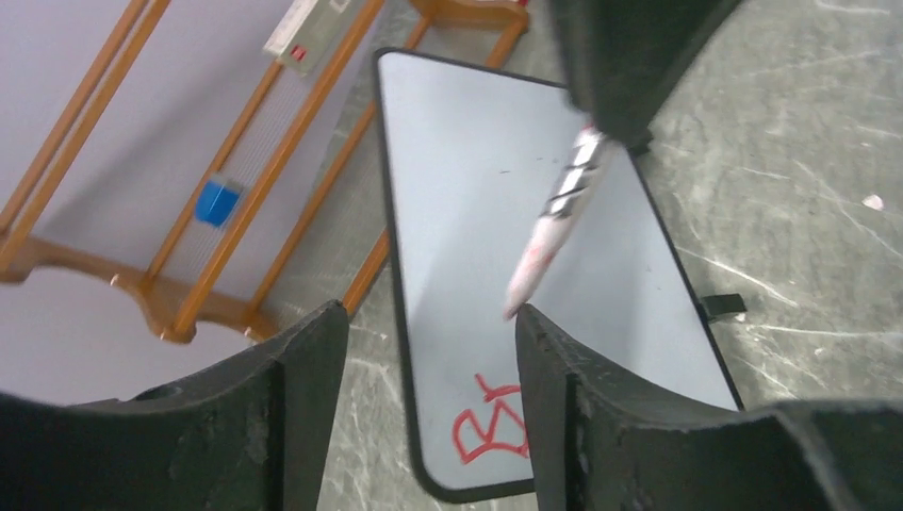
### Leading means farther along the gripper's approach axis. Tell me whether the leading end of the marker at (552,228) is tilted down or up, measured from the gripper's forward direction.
Up.

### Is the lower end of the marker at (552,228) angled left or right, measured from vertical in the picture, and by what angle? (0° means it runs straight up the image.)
29° left.

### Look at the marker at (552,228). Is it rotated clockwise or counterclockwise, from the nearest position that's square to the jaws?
Clockwise.

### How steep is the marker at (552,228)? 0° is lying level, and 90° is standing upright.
28°.

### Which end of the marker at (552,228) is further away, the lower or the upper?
Lower.

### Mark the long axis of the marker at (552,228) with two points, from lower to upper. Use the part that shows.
(503,318) and (604,132)

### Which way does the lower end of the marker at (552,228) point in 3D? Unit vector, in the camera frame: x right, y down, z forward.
x=-0.33, y=0.79, z=0.52

